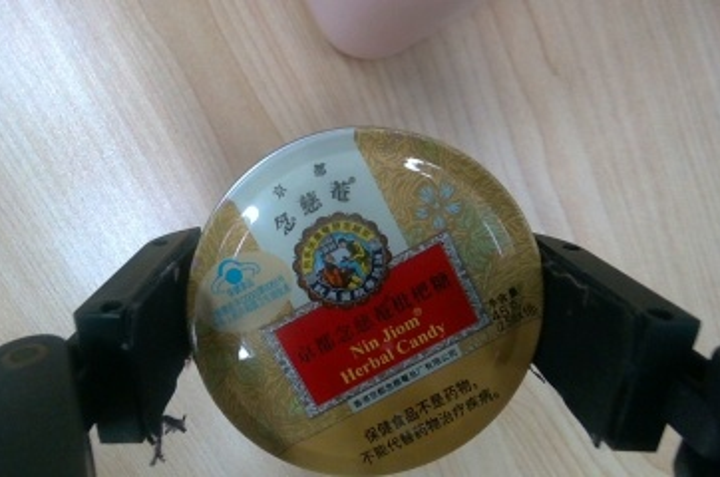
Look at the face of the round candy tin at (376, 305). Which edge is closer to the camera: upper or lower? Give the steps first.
Normal (right, down, forward): x=0.15, y=0.14, z=-0.98
Result: upper
